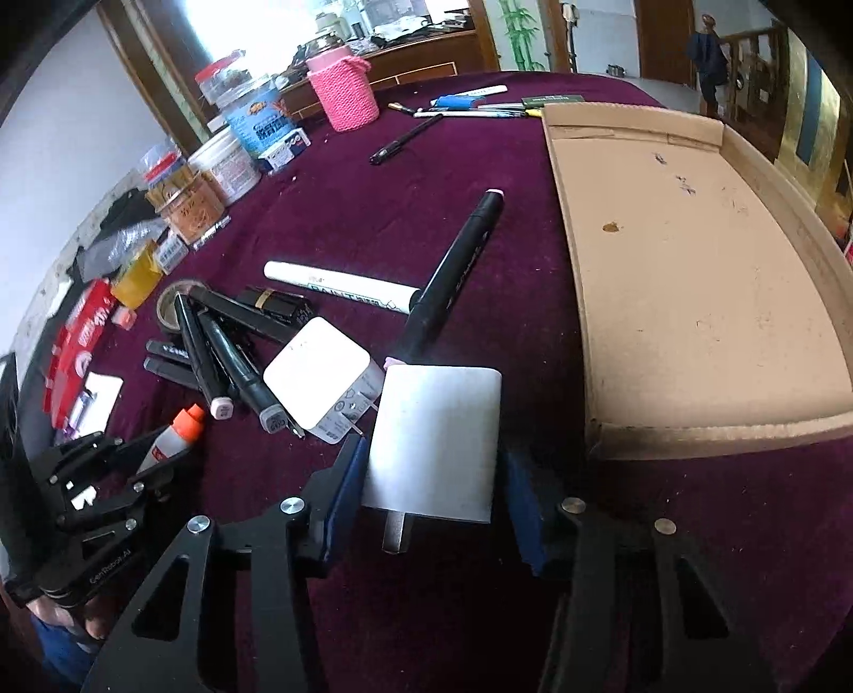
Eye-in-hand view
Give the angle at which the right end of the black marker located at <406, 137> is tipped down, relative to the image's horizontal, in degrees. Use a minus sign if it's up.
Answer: -35
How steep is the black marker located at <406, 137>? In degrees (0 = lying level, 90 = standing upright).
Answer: 0°
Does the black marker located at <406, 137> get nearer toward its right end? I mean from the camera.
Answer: no
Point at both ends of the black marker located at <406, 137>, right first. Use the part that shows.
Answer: <443, 113> and <371, 164>
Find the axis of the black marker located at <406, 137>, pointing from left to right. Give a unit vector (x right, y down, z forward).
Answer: [0.51, -0.78, 0.35]
